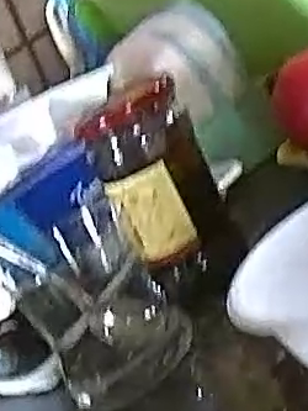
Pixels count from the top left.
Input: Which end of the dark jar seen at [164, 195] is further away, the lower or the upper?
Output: Lower
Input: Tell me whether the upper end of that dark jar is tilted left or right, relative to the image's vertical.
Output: Left
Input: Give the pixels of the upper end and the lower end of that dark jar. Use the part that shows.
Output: [120, 91] and [211, 299]
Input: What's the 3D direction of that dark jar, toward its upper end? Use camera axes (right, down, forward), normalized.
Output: (-0.43, -0.88, -0.21)
